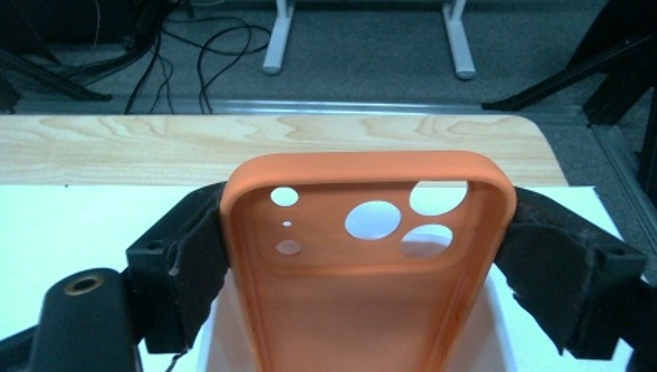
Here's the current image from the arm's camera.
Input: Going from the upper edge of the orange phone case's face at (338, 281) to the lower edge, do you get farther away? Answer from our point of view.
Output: yes
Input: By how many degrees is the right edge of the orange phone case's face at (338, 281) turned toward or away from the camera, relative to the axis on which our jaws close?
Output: away by 1°
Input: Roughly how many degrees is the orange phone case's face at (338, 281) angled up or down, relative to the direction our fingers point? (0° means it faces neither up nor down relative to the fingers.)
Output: down by 12°
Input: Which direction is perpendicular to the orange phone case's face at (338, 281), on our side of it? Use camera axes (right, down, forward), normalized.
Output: x=0.03, y=0.51, z=-0.86
